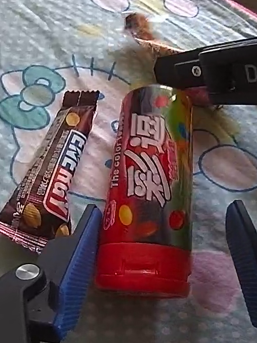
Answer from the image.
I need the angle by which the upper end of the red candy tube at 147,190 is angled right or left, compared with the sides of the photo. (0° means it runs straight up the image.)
right by 3 degrees

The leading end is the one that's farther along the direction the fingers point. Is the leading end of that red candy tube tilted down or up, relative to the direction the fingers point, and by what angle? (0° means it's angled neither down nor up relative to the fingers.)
up by 41 degrees

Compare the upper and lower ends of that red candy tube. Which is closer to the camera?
the lower end

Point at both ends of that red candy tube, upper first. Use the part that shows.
154,84 and 141,295

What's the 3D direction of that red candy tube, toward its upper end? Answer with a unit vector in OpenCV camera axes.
[0.09, -0.89, 0.45]

